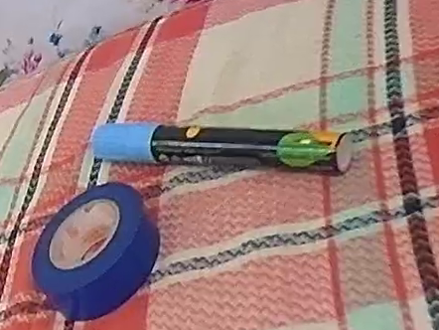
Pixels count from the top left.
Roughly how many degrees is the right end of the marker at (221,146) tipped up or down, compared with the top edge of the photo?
Down by 3°.
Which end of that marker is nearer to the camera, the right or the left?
The right end.
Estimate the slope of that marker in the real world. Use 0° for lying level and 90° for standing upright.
2°.
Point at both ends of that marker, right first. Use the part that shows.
(354,154) and (90,141)
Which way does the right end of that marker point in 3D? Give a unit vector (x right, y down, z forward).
x=0.82, y=0.06, z=-0.57
